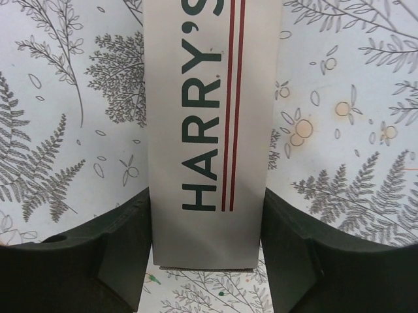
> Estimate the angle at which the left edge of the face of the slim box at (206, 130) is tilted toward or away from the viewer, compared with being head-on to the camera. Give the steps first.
Normal (right, down, forward): [-0.02, 0.28, -0.96]
Result: Away from the viewer by 2 degrees
